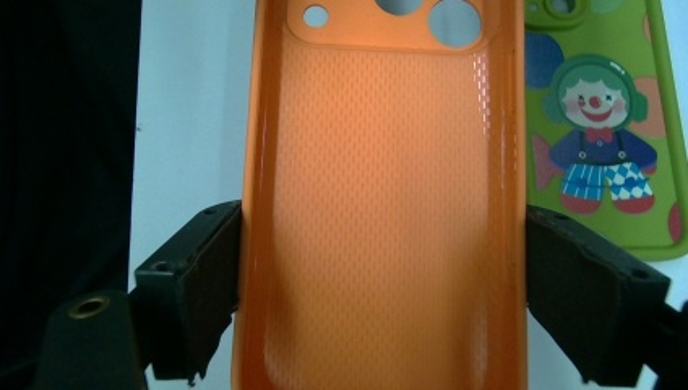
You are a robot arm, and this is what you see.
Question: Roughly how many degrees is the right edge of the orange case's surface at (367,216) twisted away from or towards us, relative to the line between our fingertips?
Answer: away by 2 degrees

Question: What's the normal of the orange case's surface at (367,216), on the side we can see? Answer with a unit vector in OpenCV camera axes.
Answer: x=0.04, y=-0.16, z=-0.99

